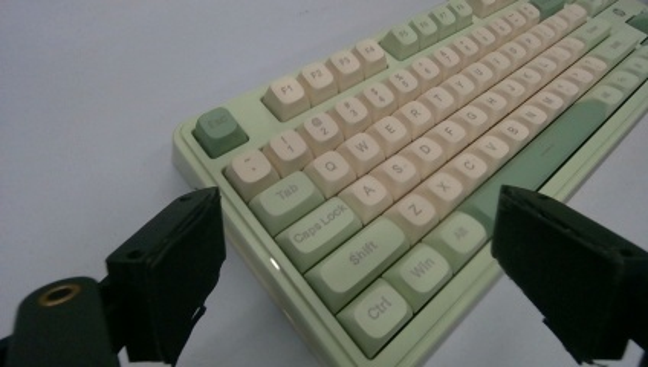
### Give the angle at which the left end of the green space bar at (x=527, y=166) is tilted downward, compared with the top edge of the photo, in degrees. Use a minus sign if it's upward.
37

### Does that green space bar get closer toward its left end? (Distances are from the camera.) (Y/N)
Y

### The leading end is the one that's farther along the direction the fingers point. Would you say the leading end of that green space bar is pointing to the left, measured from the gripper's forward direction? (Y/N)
N

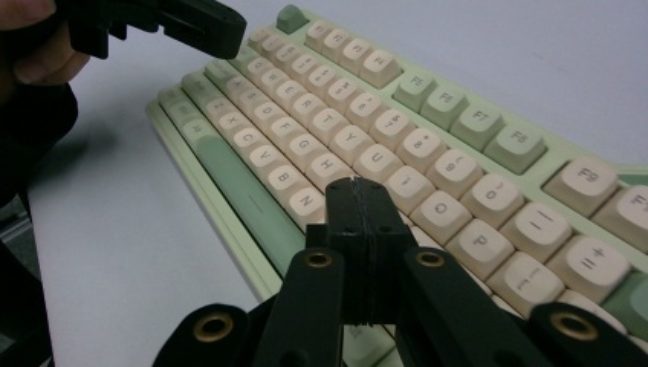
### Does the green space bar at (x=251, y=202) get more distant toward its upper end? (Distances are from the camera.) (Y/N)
Y

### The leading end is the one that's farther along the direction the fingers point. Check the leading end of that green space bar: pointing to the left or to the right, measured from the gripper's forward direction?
Left

